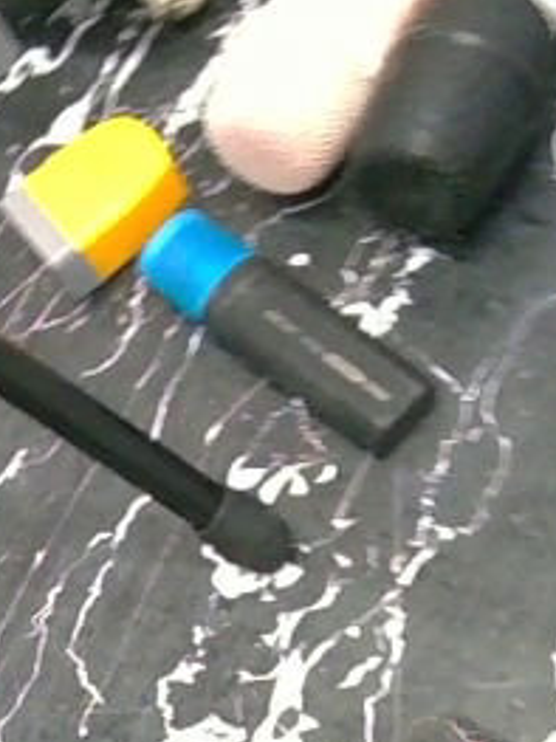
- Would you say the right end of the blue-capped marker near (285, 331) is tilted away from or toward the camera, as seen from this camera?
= toward
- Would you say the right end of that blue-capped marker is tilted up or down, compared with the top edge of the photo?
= down
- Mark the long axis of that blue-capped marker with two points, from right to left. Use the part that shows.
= (414, 428) and (154, 234)
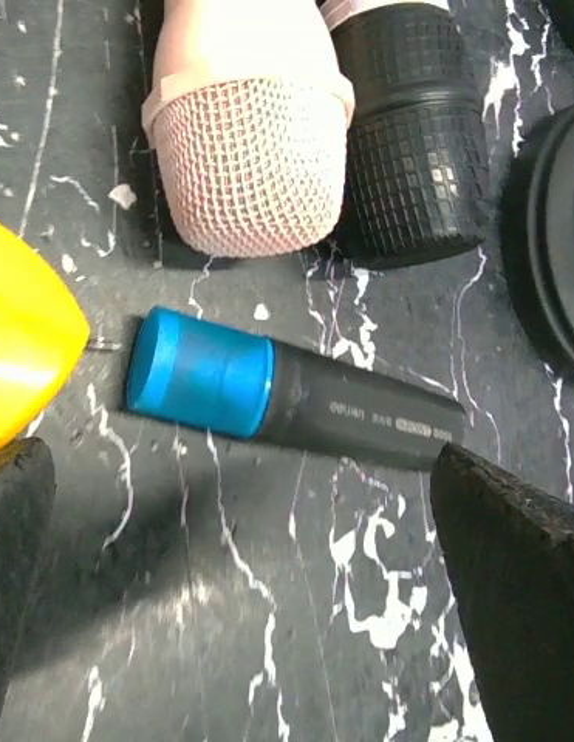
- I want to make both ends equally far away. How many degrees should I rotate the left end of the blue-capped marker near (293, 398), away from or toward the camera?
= turn it 35 degrees away from the camera
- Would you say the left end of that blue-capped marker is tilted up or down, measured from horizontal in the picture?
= up
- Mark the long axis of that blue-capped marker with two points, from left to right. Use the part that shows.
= (131, 357) and (460, 440)
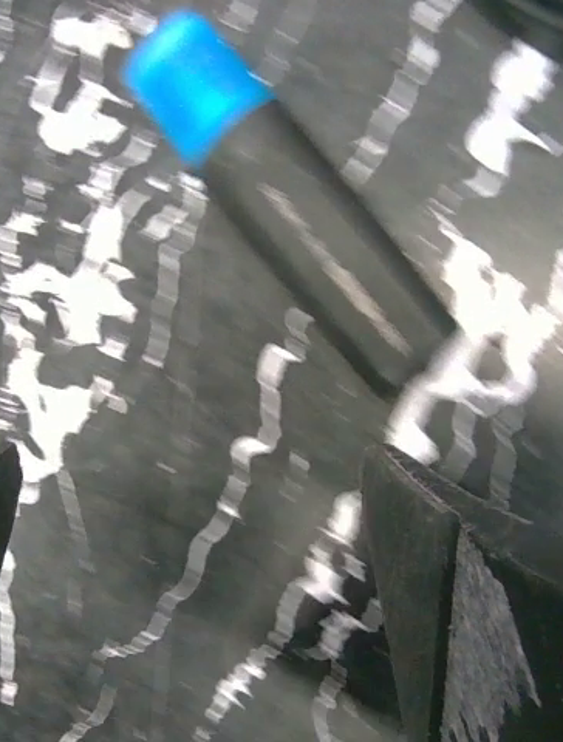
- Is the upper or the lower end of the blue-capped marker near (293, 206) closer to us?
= lower
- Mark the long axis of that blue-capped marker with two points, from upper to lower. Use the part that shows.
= (149, 30) and (426, 371)
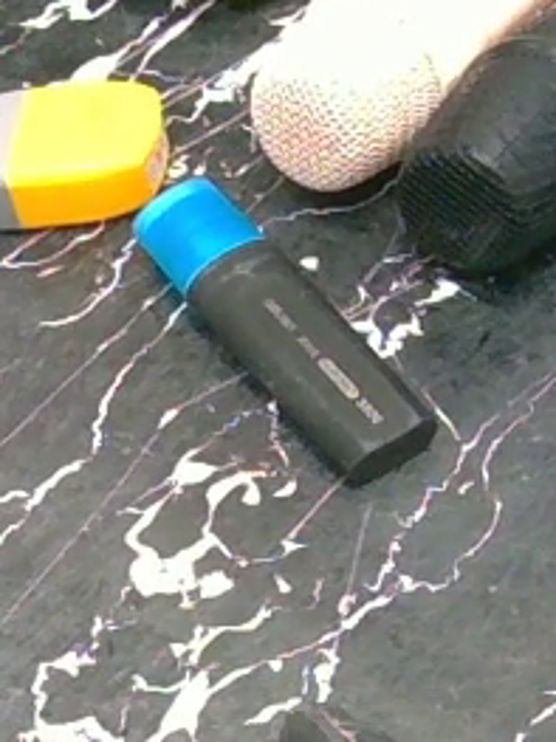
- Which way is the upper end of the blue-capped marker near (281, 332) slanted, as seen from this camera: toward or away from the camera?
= away
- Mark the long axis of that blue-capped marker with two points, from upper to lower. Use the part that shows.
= (161, 194) and (400, 470)
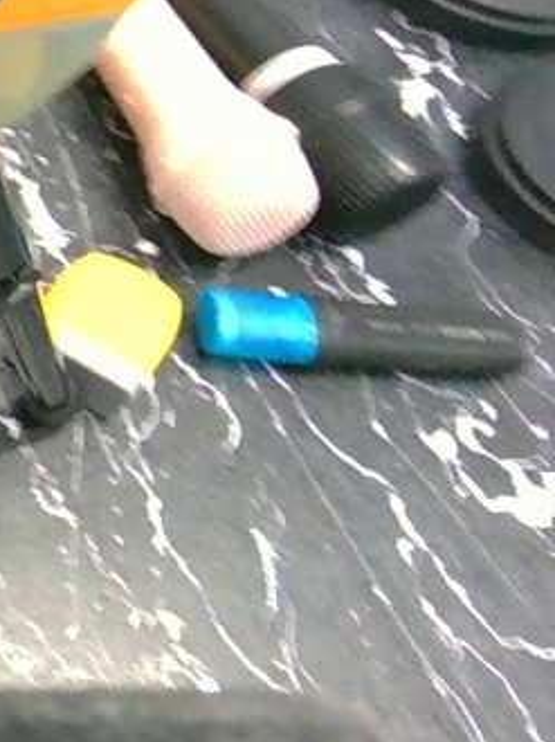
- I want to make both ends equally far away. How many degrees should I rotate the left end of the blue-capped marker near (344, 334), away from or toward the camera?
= turn it 34 degrees away from the camera
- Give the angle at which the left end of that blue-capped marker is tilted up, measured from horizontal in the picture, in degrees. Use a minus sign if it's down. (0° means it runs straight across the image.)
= 5
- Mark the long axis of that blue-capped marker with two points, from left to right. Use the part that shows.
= (194, 320) and (524, 350)
